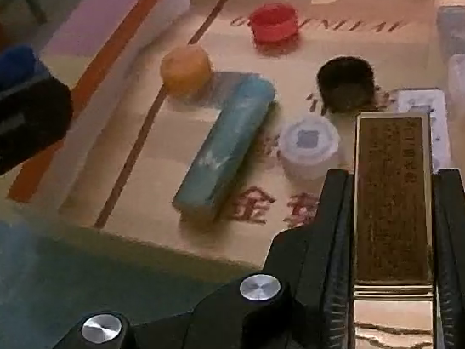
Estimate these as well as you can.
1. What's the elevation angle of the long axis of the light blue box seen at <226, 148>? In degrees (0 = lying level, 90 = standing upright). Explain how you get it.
Ends: upper <262, 77>; lower <191, 220>
Axis, lower to upper (right, down, forward): (0.39, -0.81, 0.43)
Up: (-0.24, -0.60, -0.76)
Result: 4 deg
